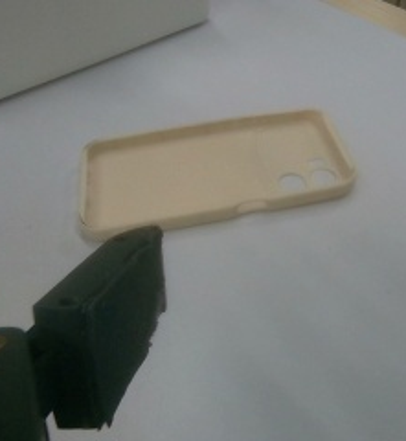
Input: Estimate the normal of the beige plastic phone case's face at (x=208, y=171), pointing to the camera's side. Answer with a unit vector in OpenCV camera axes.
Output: [-0.13, -0.62, -0.77]
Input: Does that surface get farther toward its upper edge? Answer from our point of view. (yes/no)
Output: yes
